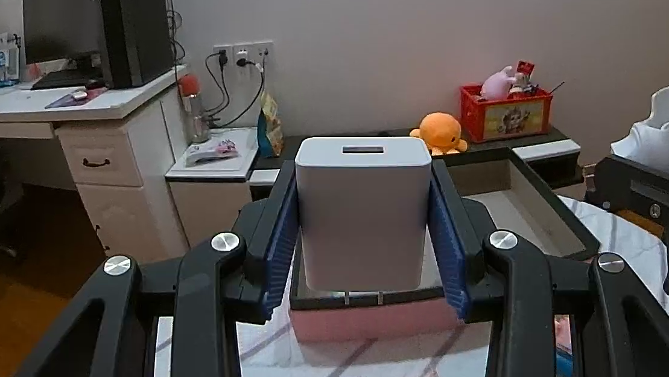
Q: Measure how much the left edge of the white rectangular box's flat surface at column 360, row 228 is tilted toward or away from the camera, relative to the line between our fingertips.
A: 1 deg away
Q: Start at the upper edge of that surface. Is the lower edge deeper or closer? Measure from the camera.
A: deeper
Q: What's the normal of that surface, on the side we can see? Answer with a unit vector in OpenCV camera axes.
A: x=-0.06, y=0.48, z=-0.87
